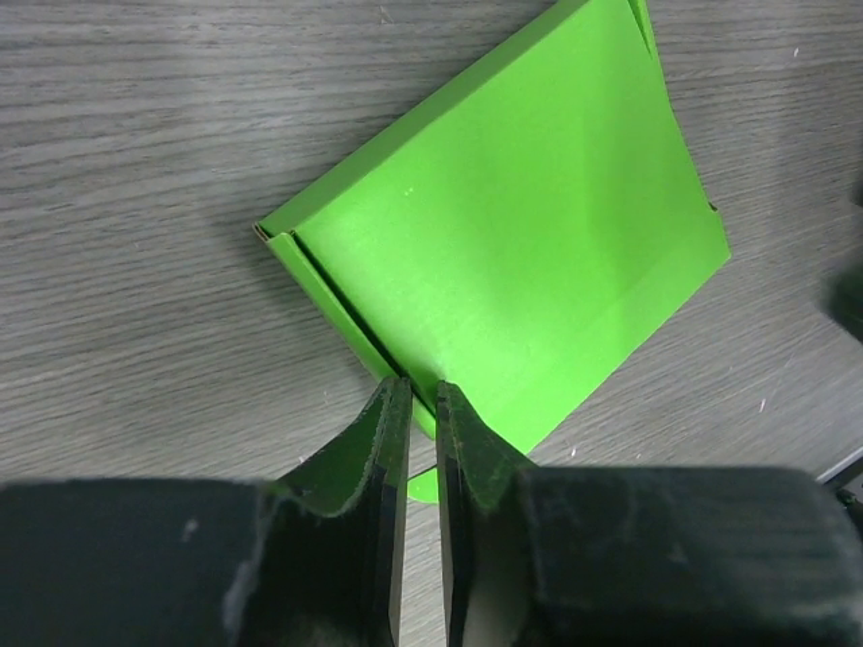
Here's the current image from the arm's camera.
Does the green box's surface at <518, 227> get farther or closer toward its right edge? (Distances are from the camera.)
farther
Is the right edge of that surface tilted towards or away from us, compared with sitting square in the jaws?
away
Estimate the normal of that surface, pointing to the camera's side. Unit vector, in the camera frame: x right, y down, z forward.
[0.44, 0.22, -0.87]
